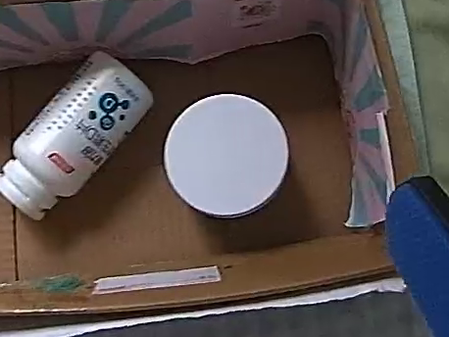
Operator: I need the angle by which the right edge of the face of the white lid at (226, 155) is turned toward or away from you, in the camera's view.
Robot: Toward by 3°
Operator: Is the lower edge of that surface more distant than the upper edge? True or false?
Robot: False
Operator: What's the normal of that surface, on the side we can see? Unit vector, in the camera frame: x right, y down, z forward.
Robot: (-0.05, -0.13, -0.99)
